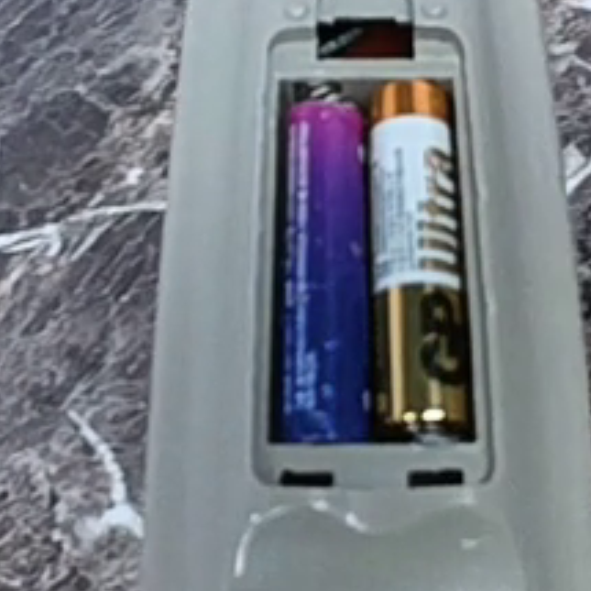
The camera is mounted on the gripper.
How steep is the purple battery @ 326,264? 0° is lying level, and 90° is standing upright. 9 degrees
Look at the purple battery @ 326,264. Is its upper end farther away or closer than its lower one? farther away
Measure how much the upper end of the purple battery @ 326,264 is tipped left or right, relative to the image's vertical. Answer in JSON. {"direction": "right", "degrees": 1}
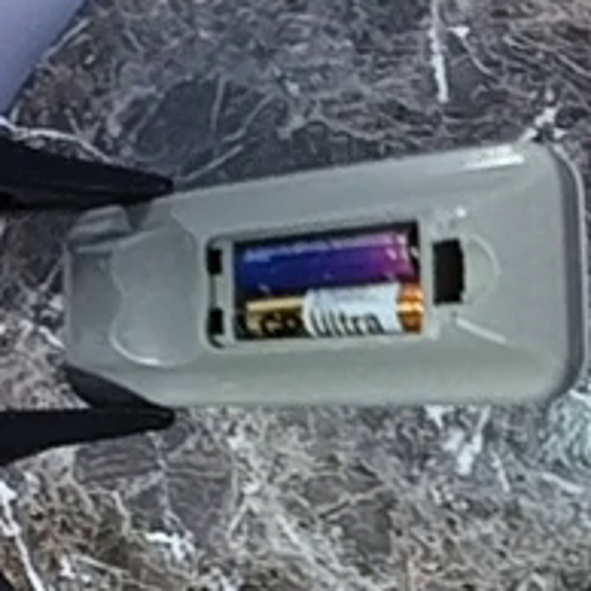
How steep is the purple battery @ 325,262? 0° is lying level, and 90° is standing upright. 2 degrees
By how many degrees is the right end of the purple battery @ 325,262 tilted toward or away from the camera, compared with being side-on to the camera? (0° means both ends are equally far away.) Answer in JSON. {"direction": "toward", "degrees": 34}
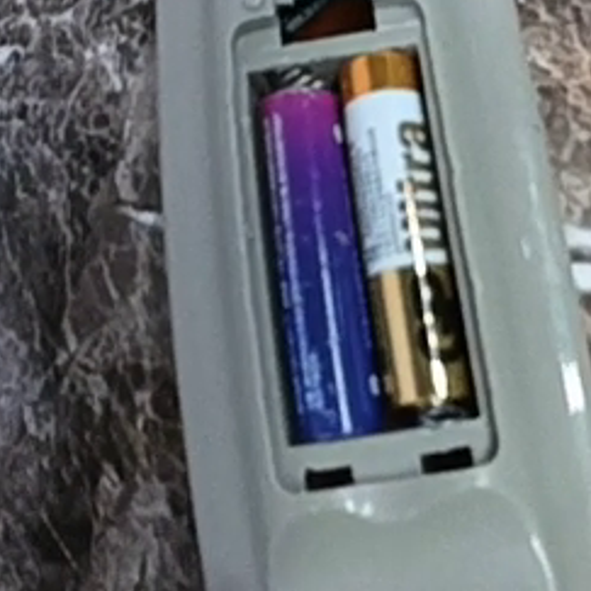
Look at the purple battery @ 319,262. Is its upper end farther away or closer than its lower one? farther away
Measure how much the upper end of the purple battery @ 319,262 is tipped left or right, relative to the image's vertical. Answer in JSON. {"direction": "left", "degrees": 8}
